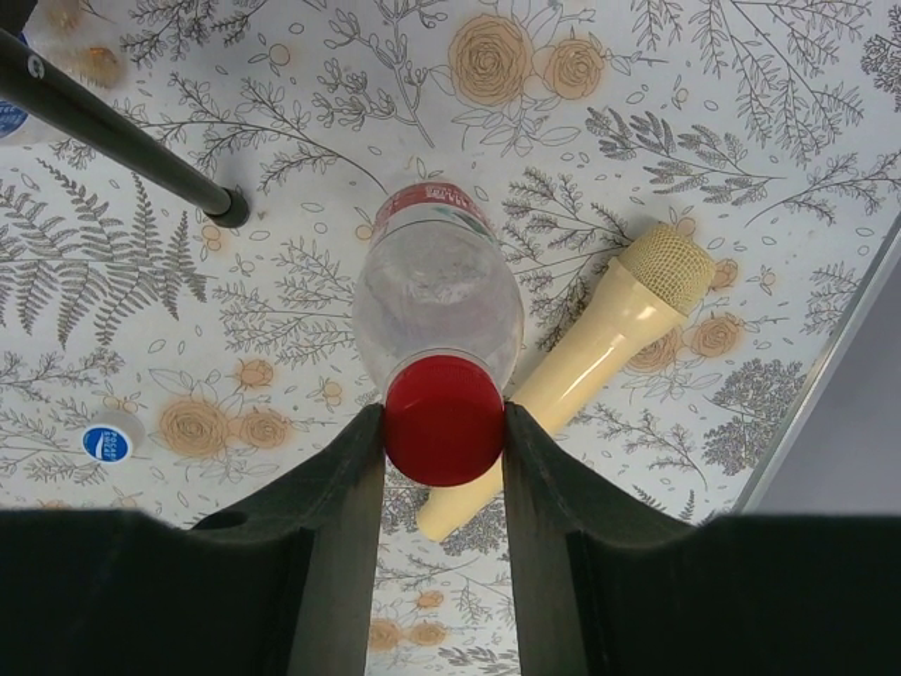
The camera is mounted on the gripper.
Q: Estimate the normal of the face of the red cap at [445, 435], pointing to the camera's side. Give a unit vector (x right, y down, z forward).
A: x=0.07, y=0.37, z=-0.92
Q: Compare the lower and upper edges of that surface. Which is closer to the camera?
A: Upper
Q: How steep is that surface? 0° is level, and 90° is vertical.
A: 3°
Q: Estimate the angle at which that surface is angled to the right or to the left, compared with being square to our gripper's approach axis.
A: Right by 5°
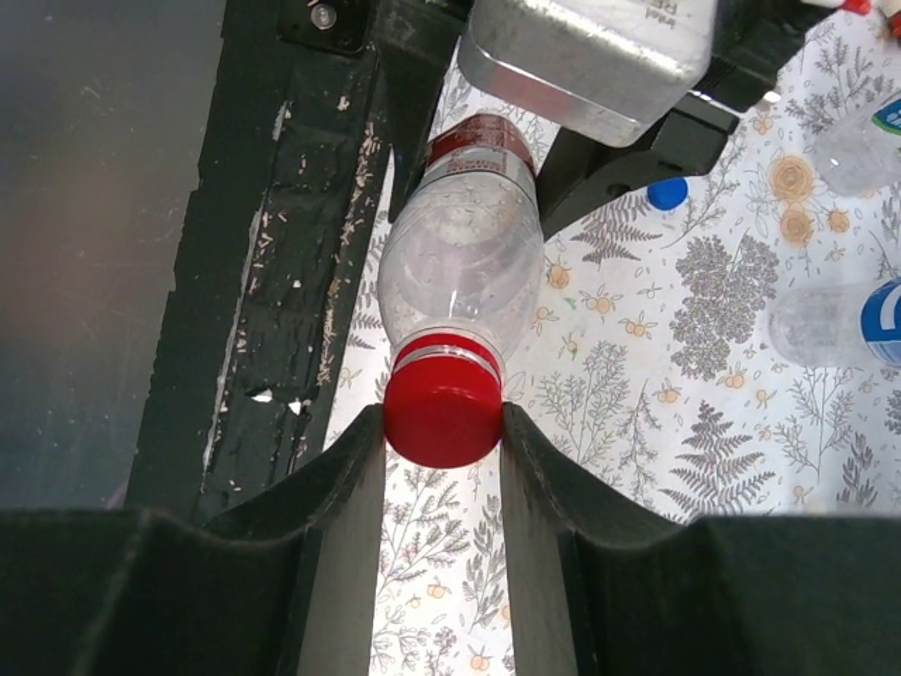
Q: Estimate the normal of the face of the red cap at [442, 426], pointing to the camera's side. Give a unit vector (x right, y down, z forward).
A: x=0.02, y=0.51, z=-0.86
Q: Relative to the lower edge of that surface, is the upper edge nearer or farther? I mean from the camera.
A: Nearer
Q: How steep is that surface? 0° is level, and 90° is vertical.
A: 32°
